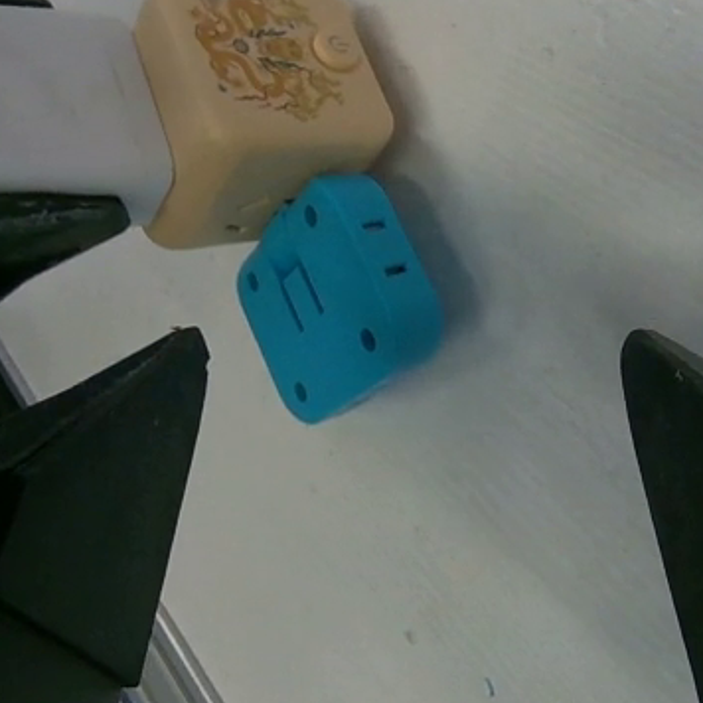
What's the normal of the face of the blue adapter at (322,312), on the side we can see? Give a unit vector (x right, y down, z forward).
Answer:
[-0.75, 0.21, -0.62]
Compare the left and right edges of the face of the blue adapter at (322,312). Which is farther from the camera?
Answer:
Left.
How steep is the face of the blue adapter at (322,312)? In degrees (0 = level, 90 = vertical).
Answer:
4°.
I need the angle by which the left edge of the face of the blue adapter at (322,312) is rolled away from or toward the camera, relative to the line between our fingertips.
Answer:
Away by 44°.
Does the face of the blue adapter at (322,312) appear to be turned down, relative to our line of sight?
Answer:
Yep.
